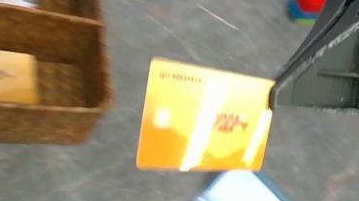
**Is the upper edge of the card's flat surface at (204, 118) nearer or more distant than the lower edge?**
Nearer.

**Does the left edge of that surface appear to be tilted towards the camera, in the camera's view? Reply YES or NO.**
YES

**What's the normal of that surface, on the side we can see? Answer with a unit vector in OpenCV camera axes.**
x=0.48, y=0.21, z=-0.85

